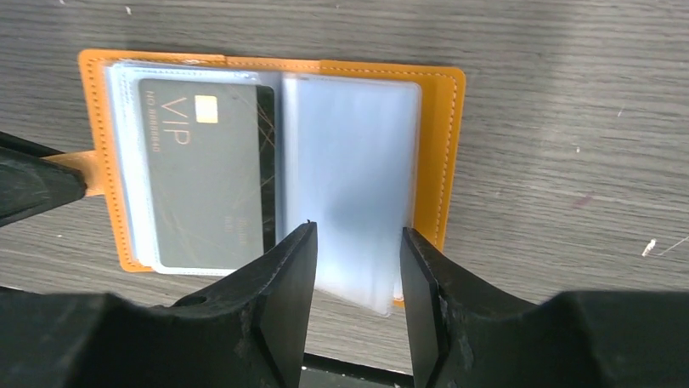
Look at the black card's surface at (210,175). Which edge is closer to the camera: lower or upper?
upper
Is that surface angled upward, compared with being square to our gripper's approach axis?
yes
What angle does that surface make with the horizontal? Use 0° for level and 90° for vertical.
12°
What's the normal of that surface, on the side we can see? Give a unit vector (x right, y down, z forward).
[-0.03, 0.33, -0.94]
